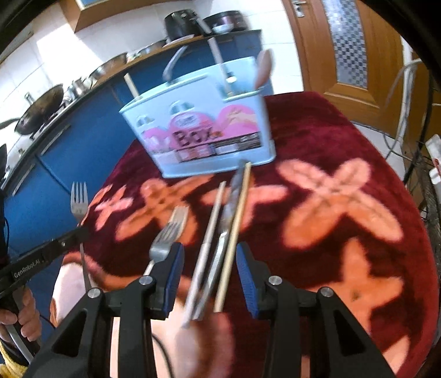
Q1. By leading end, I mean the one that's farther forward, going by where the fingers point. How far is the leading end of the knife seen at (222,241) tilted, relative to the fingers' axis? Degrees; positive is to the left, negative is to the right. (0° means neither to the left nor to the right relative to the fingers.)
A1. -20

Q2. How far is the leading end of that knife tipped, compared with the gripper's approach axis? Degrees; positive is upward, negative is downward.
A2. 38

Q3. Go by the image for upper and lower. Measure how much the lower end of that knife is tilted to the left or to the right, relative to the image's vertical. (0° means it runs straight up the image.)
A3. left by 15 degrees

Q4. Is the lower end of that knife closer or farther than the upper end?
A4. closer

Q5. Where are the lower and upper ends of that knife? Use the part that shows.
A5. (198,321) and (242,159)

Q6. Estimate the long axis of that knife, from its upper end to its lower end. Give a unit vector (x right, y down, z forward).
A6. (-0.23, 0.73, -0.65)

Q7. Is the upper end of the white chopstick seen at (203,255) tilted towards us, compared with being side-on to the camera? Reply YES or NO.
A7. NO

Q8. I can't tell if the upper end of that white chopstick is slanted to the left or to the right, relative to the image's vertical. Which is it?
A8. right

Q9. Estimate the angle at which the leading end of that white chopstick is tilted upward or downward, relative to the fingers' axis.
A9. up by 38 degrees

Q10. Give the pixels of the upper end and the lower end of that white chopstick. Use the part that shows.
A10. (223,181) and (183,327)

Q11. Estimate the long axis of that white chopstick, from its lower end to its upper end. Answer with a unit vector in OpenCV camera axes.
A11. (0.20, -0.73, 0.65)

